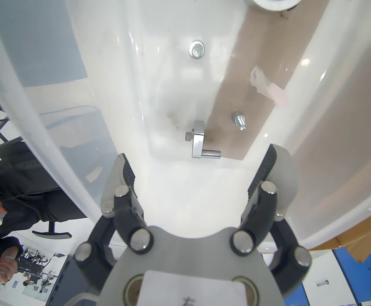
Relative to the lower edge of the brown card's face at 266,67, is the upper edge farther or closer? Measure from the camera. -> Closer
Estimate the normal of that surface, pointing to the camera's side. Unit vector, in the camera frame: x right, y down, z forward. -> (-0.03, 0.67, -0.74)
